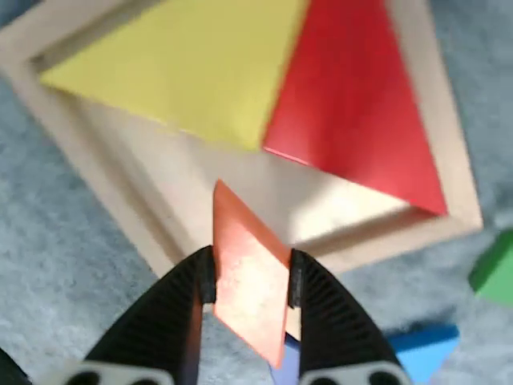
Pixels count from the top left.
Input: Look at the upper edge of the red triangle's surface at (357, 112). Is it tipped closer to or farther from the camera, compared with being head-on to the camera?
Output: Closer
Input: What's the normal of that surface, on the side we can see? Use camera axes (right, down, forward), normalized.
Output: (-0.06, 0.46, -0.88)
